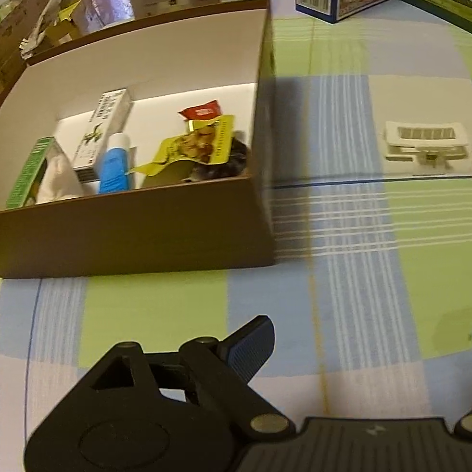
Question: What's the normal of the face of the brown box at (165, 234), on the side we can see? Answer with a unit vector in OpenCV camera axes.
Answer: [-0.03, 0.88, -0.48]

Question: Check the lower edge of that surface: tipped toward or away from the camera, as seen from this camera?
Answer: Away

